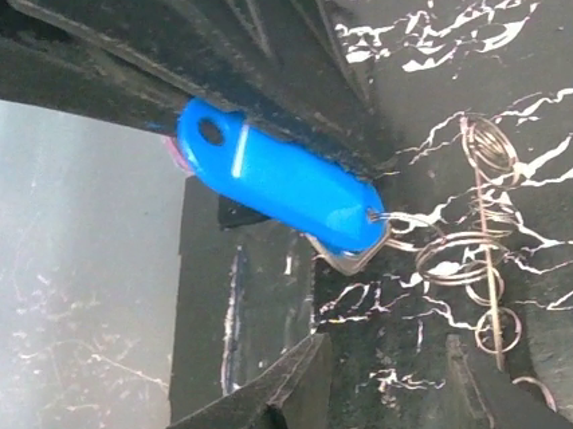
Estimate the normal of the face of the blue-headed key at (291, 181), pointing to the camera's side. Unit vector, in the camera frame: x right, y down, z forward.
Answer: x=0.55, y=-0.35, z=-0.76
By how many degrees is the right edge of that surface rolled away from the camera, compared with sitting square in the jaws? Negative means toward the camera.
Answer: 44
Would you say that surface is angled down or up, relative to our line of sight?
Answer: up
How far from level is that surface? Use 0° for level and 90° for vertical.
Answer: 74 deg
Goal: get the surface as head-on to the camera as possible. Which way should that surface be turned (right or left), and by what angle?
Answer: turn it left by 37 deg
